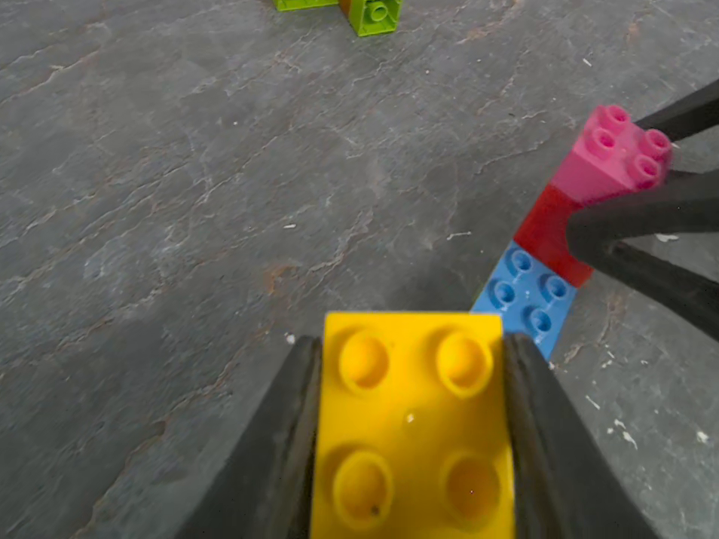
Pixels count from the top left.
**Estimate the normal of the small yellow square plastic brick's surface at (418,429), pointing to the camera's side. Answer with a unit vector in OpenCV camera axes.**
[-0.04, -0.28, -0.96]

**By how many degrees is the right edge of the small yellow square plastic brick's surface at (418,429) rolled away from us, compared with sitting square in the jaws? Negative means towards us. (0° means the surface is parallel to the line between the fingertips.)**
3

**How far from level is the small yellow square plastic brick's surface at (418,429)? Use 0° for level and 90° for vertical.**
15°.

